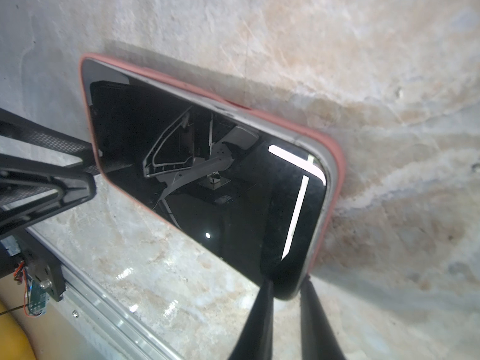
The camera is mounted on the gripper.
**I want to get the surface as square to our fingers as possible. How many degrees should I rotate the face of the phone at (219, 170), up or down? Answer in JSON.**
{"turn": "down", "degrees": 8}

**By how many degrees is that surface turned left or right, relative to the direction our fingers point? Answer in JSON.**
{"direction": "left", "degrees": 25}

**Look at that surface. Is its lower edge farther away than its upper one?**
yes

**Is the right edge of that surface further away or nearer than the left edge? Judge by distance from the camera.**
nearer

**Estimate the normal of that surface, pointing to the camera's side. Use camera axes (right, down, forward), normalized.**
x=-0.59, y=0.33, z=-0.74

